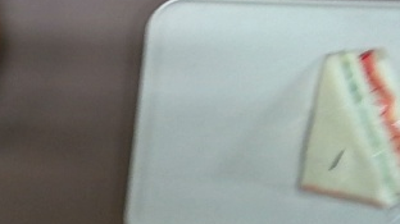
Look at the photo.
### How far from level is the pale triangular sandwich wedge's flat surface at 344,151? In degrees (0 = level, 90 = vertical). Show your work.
Normal (right, down, forward): x=-0.82, y=0.05, z=-0.57
Up: x=0.27, y=0.32, z=-0.91
Result: 72 deg.

